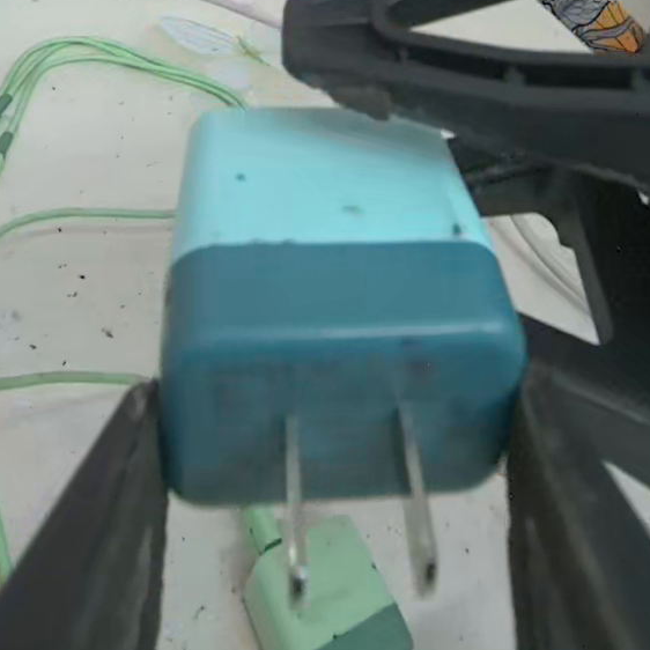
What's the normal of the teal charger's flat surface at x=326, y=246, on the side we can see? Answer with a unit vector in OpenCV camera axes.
(0.06, -0.65, -0.76)
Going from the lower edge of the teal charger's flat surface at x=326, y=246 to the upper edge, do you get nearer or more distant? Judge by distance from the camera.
more distant
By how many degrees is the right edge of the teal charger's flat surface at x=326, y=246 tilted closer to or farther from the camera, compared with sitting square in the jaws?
4 deg farther
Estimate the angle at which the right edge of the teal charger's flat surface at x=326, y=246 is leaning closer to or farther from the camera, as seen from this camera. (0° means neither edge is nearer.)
5 deg farther
